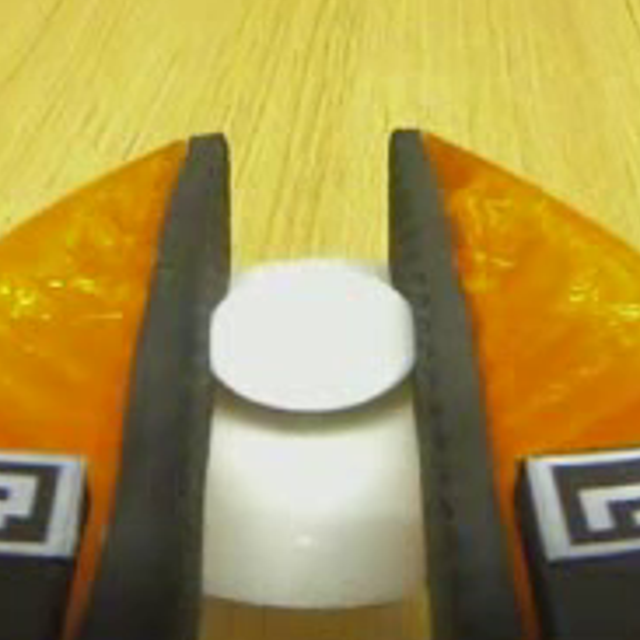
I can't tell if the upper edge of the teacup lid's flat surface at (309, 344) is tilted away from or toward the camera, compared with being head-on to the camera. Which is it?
away
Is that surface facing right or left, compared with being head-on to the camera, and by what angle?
1° left
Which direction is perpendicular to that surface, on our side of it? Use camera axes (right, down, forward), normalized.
(-0.01, -0.66, -0.76)
